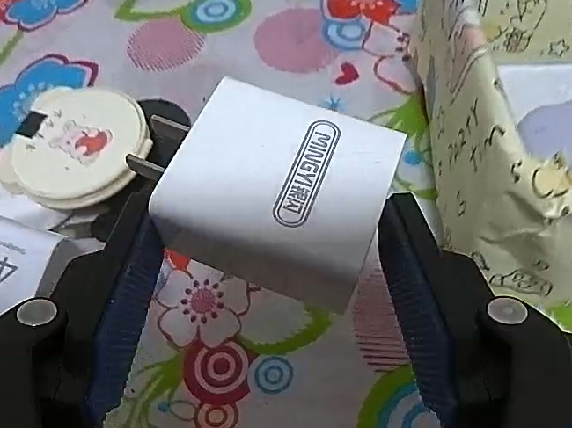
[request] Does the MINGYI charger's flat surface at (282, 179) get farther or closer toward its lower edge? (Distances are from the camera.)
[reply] Closer
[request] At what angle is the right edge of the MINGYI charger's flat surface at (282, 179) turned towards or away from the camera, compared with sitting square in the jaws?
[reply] Towards by 2 degrees
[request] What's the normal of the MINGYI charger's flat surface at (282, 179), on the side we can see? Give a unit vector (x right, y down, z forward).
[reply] [0.00, -0.42, -0.91]
